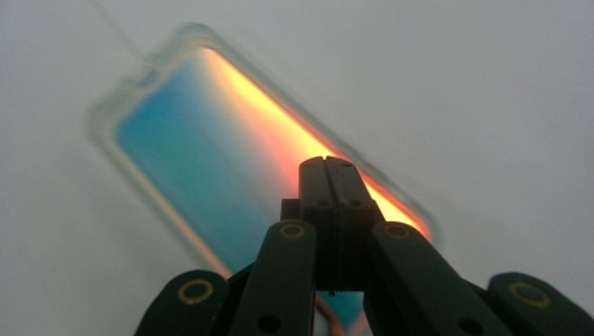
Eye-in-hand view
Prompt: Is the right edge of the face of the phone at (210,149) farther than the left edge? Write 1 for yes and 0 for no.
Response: 0

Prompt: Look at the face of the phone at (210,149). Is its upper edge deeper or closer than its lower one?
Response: deeper

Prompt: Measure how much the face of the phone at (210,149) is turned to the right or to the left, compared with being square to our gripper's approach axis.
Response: 6° left

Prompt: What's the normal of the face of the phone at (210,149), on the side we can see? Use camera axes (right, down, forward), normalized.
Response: x=-0.08, y=-0.24, z=-0.97

